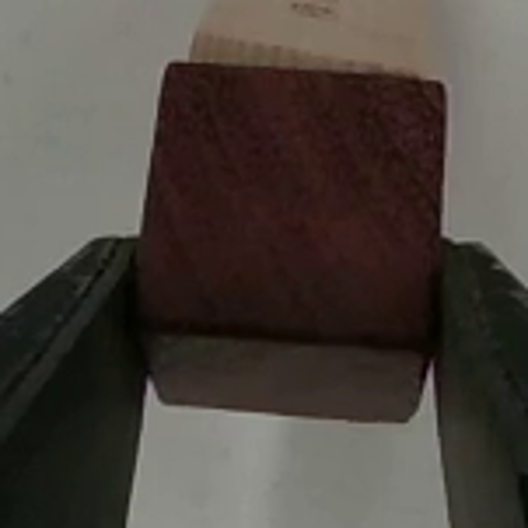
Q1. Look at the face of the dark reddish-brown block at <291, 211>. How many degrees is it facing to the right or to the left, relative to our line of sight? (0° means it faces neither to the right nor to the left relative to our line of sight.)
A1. 0°

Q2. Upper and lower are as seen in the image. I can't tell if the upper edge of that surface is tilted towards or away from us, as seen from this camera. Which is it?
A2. away from us

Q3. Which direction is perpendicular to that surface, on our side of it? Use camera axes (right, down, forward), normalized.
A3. (-0.03, -0.12, -0.99)

